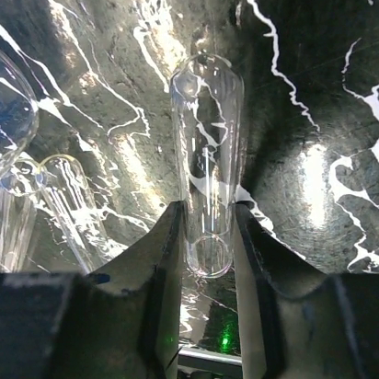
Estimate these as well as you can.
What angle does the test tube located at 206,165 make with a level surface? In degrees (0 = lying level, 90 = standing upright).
14°.
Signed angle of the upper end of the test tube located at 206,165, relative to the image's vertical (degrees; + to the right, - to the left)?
-1
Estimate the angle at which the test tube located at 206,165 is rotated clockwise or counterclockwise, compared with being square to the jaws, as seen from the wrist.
0°.
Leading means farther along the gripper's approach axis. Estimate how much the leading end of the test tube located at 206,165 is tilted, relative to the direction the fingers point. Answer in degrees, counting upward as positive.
73
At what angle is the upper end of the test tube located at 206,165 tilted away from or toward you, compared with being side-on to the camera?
Toward me by 37°.
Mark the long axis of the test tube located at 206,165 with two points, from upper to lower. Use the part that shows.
205,53 and 208,277
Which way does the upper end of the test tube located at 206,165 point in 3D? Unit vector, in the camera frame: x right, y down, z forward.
[-0.04, -0.80, -0.61]
